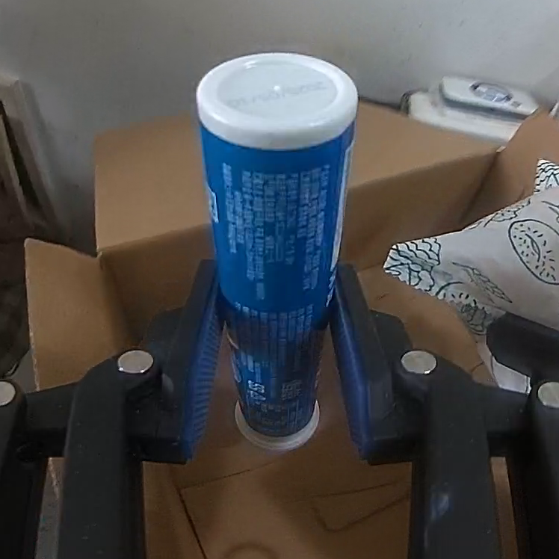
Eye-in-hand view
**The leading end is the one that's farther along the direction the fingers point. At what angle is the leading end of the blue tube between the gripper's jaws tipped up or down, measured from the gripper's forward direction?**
72° down.

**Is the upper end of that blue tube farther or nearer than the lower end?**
Nearer.

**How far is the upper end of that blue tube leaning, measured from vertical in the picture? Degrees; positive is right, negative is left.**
0

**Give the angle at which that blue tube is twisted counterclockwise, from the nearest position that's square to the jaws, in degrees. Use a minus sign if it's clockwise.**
1

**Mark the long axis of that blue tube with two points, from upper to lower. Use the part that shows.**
(275, 52) and (274, 451)

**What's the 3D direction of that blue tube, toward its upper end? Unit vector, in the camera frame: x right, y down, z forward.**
[0.01, -0.66, -0.76]

